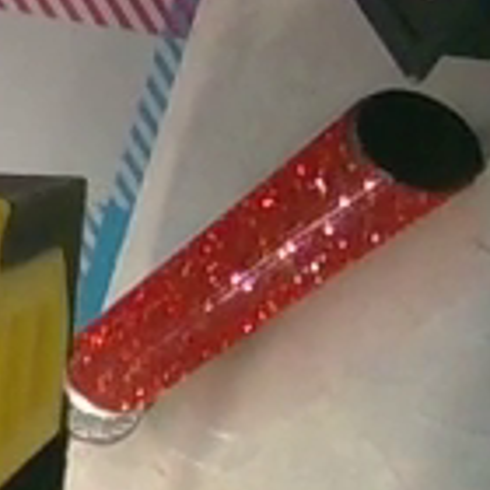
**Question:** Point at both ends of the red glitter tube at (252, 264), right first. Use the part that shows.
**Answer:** (459, 117) and (72, 394)

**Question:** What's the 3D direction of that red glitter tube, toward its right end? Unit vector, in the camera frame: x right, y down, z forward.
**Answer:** [0.51, -0.45, -0.73]

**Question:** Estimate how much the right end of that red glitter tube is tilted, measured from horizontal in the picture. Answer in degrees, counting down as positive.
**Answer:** -36

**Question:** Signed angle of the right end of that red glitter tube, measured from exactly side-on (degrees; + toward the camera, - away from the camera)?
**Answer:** 48

